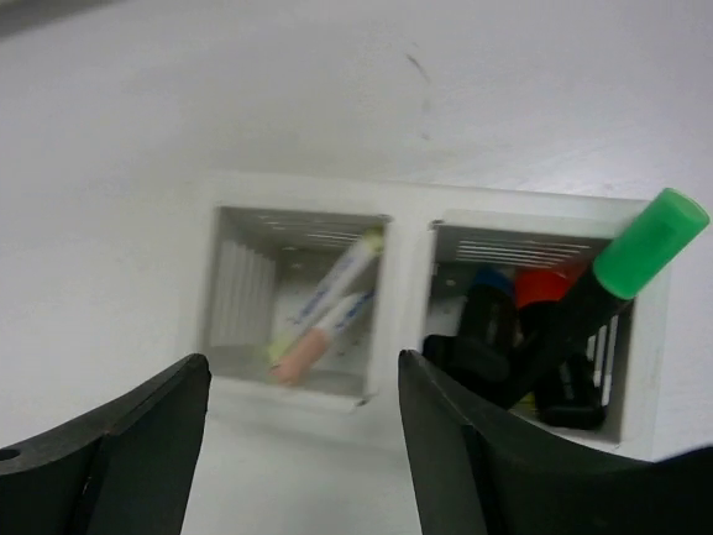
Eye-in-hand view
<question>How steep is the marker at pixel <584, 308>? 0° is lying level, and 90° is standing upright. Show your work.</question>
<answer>Ends: upper <691, 200>; lower <493, 401>
Axis, lower to upper (right, down, forward): x=0.36, y=-0.73, z=-0.58
Up: x=-0.13, y=-0.15, z=-0.98
Result: 39°</answer>
